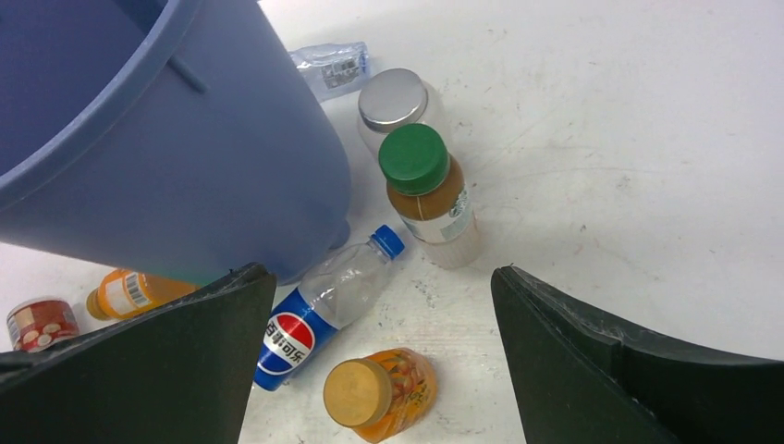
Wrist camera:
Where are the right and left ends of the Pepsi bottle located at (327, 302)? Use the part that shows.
(396, 234) and (251, 377)
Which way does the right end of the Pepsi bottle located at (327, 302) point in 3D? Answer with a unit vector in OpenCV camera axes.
[0.69, -0.66, 0.30]
